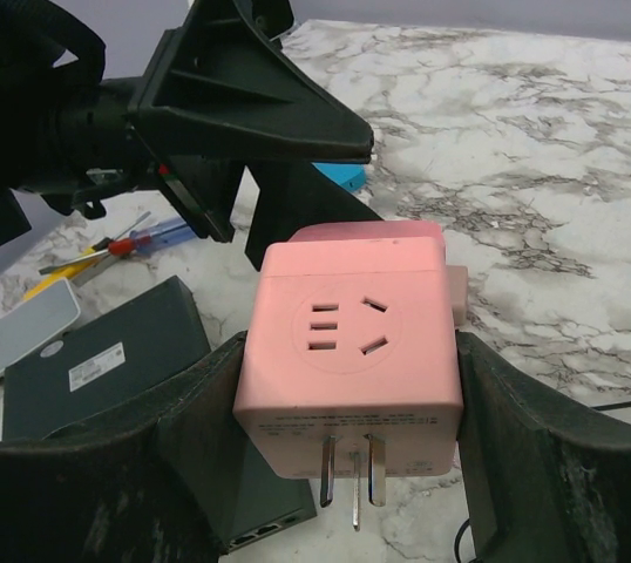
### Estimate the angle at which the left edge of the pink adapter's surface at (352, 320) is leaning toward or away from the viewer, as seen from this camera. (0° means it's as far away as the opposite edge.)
away by 7 degrees

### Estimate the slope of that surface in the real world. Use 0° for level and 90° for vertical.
10 degrees

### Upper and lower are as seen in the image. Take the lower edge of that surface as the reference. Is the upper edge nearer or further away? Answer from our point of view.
further away

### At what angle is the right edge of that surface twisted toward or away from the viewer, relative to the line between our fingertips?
toward by 2 degrees

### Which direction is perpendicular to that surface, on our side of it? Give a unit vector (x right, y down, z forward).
(-0.16, -0.64, -0.75)

